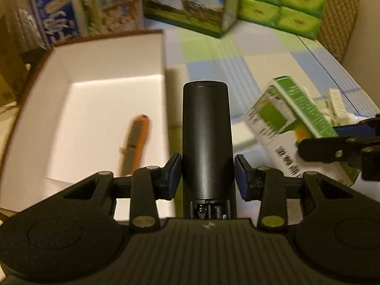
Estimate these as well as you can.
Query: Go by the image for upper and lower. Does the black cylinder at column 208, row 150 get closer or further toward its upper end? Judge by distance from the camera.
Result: Further.
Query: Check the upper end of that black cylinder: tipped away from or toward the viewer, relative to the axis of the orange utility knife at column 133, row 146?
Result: Toward.
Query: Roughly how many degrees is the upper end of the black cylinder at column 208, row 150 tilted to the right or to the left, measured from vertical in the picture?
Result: Left by 4 degrees.
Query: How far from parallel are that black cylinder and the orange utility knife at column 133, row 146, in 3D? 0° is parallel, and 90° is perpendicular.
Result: 14 degrees.
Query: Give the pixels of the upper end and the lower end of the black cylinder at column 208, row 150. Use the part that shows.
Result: column 203, row 80 and column 213, row 219
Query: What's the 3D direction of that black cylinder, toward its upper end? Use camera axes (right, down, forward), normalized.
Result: [-0.04, -0.94, 0.34]
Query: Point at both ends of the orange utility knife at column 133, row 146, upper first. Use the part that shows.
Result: column 143, row 114 and column 124, row 178
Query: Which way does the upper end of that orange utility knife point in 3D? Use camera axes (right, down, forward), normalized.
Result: [0.13, -0.85, 0.51]
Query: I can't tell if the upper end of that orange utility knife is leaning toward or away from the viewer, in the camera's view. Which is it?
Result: Away.
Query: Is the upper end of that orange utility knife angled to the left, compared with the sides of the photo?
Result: No.
